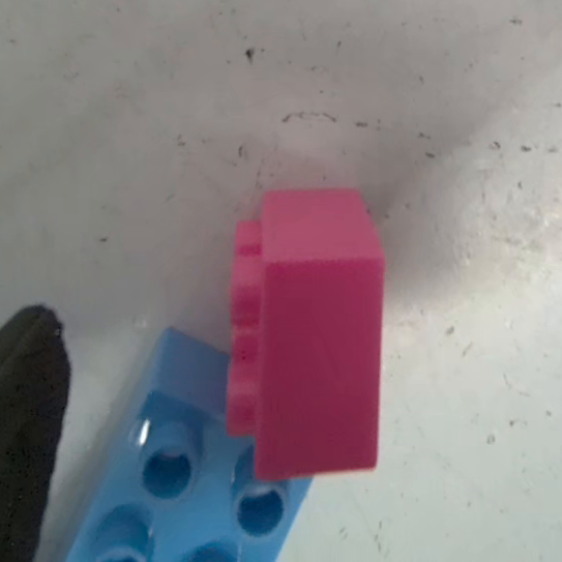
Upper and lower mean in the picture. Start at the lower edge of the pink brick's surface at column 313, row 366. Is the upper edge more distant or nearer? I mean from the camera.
Nearer
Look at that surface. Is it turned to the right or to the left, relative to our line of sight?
To the right
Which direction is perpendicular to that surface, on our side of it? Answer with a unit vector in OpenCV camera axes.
[0.08, 0.41, -0.91]
